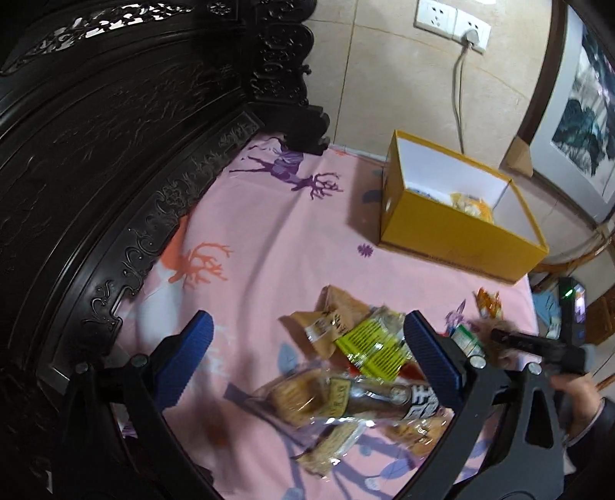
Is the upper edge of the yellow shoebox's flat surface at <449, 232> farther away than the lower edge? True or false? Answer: false
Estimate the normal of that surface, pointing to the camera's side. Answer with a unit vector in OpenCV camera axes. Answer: x=-0.27, y=0.76, z=-0.59
